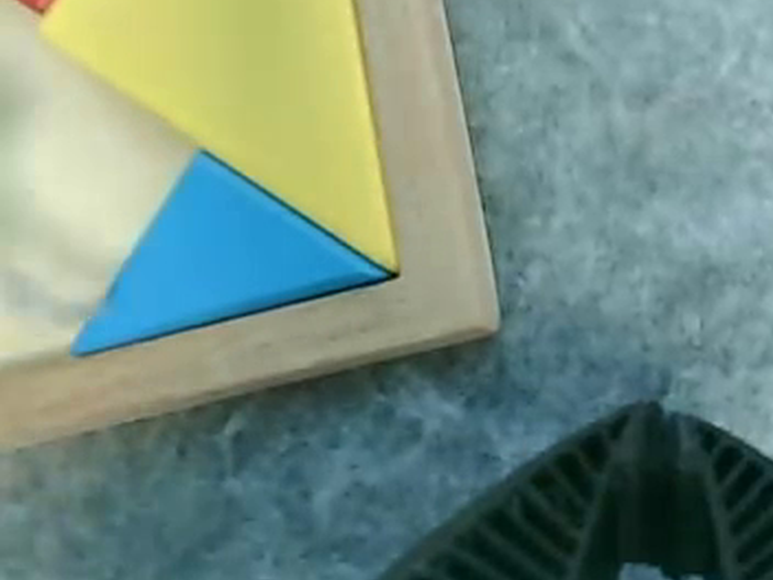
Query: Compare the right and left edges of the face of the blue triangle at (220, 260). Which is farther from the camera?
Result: the left edge
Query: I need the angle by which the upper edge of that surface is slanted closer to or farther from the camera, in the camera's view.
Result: farther from the camera by 7 degrees
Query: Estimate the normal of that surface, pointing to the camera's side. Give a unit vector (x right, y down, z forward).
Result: [-0.44, -0.07, -0.89]
